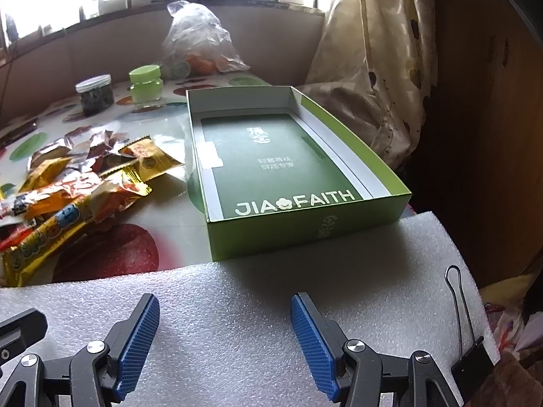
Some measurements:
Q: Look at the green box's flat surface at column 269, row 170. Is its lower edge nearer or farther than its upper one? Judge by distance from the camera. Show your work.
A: Normal (right, down, forward): x=0.10, y=-0.73, z=-0.67
Result: nearer
